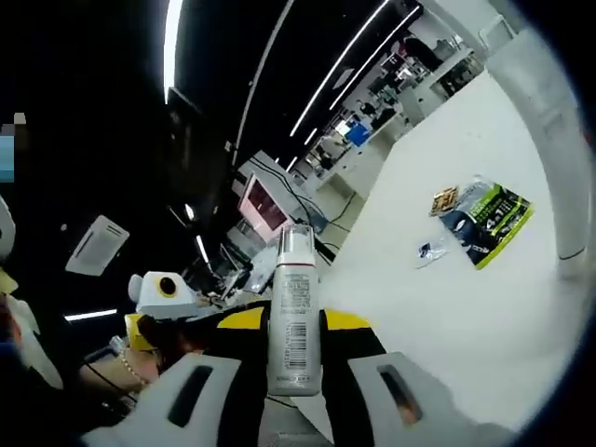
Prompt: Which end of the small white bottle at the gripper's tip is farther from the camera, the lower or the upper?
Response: upper

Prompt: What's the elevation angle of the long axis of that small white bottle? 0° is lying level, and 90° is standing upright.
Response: 20°

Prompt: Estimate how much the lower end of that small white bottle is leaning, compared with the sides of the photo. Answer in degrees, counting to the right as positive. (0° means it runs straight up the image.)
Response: -2

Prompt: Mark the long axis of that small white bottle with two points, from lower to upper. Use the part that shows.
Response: (291, 396) and (298, 225)

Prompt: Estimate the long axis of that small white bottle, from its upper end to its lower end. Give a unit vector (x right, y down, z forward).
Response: x=-0.02, y=0.65, z=-0.76

